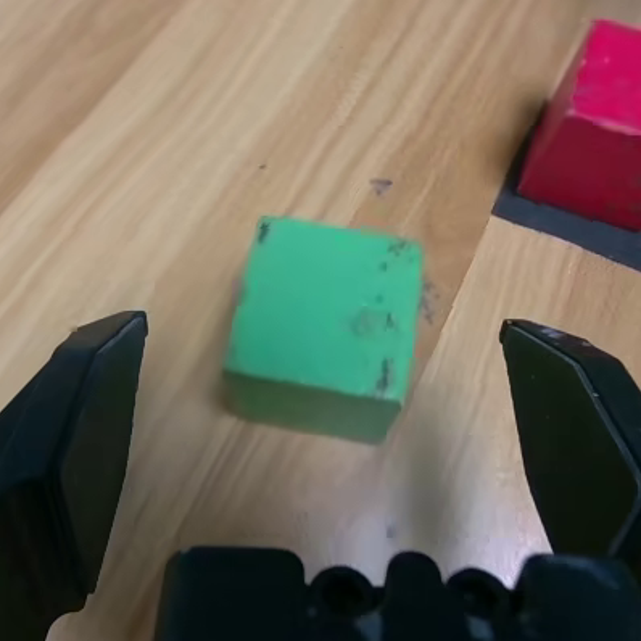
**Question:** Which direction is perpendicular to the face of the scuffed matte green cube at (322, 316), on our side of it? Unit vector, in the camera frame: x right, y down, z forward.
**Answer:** [0.01, -0.42, -0.91]

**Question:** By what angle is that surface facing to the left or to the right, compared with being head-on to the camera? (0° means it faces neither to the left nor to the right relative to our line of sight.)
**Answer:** 1° to the right

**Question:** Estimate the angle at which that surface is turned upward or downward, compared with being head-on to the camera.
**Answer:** 25° upward

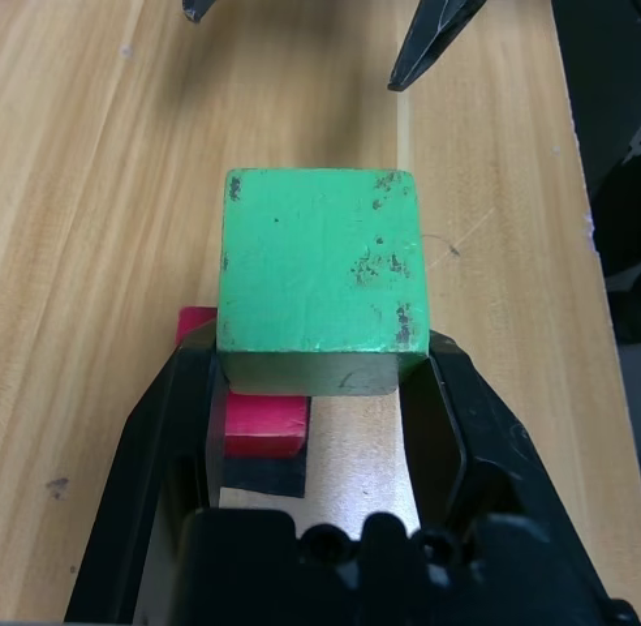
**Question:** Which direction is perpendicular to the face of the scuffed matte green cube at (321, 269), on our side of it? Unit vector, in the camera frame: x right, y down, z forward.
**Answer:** [0.07, -0.33, -0.94]

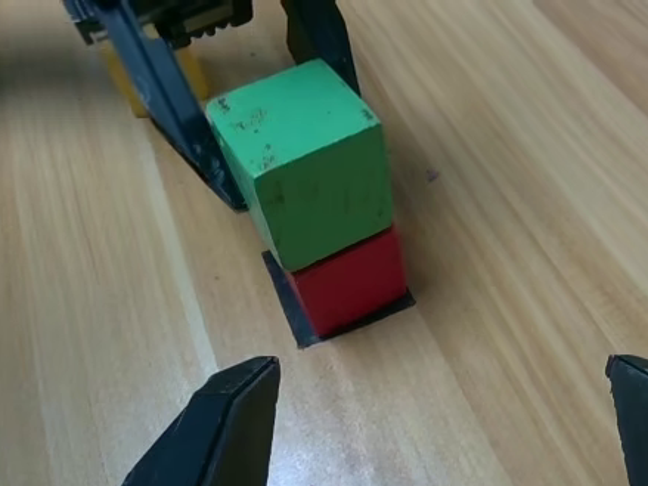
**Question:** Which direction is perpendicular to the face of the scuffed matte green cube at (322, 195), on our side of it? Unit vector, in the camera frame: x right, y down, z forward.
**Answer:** [0.38, 0.63, -0.68]

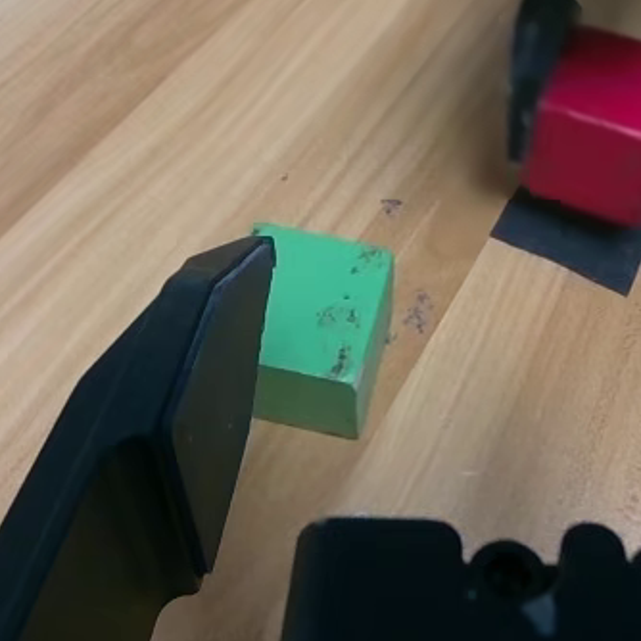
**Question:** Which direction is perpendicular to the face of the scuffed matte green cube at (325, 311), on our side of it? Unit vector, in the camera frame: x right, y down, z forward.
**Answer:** [-0.08, -0.49, -0.87]

